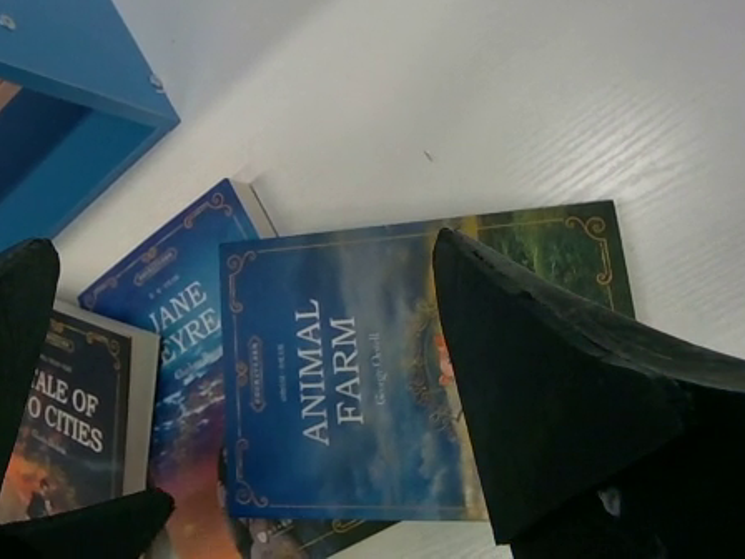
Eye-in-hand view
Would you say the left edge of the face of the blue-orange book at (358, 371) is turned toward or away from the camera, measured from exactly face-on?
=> Away.
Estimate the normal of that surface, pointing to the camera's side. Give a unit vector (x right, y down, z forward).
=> x=-0.21, y=-0.07, z=-0.98
